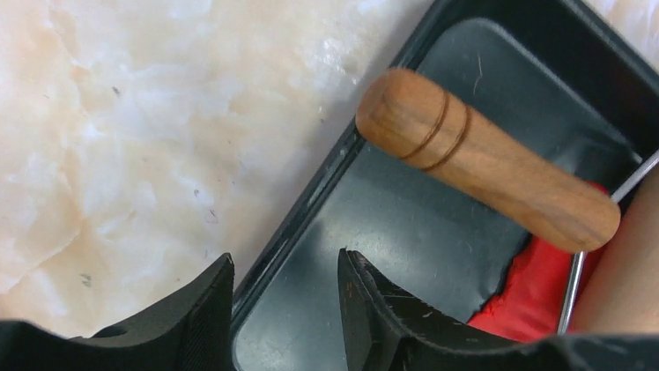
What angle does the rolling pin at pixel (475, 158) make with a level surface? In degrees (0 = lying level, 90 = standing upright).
4 degrees.
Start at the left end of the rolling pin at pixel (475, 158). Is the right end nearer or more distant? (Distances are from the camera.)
More distant.
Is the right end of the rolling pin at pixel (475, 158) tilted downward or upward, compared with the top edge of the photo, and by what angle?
31 degrees down.
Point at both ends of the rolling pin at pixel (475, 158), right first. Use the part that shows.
(608, 240) and (365, 91)
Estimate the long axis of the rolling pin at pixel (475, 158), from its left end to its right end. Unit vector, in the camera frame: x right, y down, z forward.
x=0.84, y=0.44, z=0.31
